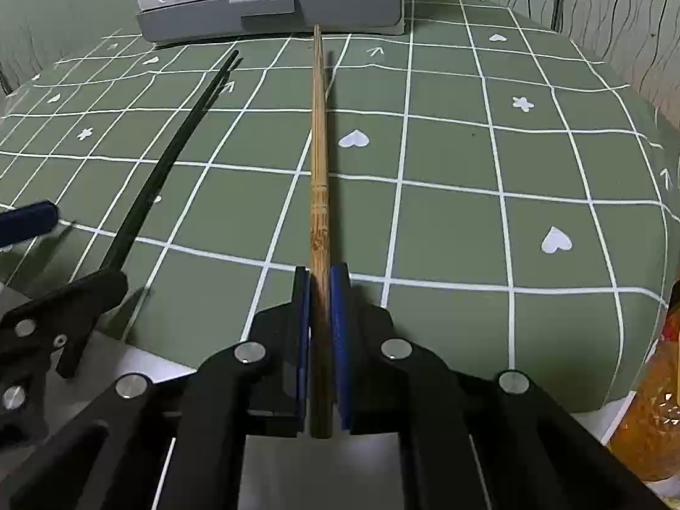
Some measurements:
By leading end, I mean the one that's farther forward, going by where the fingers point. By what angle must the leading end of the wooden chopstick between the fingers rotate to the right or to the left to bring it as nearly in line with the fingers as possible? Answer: 0 degrees
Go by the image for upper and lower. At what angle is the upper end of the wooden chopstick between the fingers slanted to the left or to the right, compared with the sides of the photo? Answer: left by 1 degree
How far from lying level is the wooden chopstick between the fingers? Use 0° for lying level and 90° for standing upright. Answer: 1 degree
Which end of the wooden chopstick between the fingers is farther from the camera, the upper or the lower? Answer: upper
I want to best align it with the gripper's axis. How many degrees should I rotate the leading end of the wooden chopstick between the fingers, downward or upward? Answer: turn it down by 32 degrees
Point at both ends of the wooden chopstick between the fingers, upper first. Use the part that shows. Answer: (318, 26) and (321, 438)
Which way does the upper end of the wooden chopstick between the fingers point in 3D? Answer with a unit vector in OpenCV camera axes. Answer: (-0.04, -0.83, 0.55)
